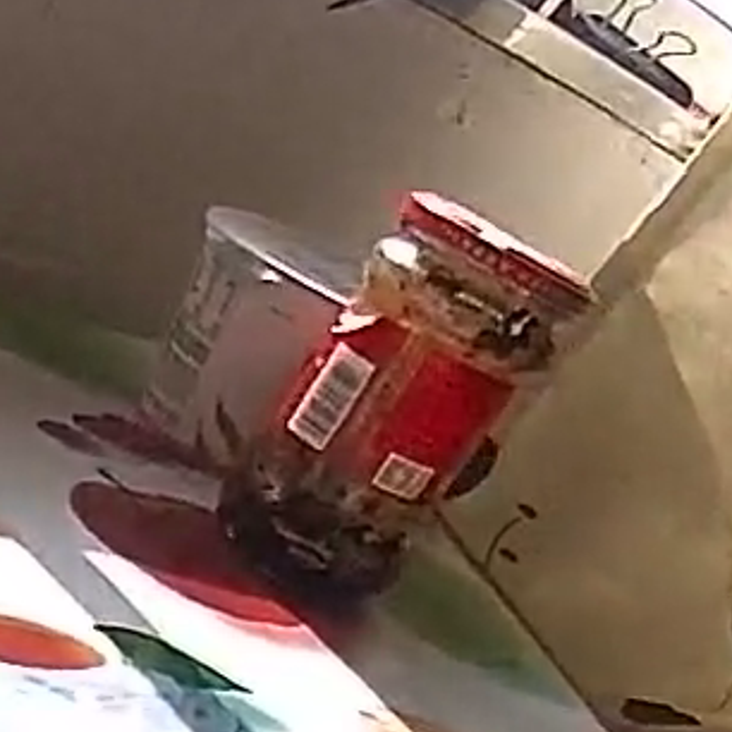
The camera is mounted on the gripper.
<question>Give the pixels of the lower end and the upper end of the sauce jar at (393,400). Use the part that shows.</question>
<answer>(277,571) and (513,235)</answer>
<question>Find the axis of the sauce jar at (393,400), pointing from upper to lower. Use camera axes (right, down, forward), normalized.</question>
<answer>[-0.52, 0.84, 0.19]</answer>
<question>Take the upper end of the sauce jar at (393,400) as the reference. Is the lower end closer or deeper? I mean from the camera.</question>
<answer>Deeper.</answer>
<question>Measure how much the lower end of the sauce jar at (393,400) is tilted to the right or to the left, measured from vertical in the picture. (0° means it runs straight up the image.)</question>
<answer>Left by 35 degrees.</answer>
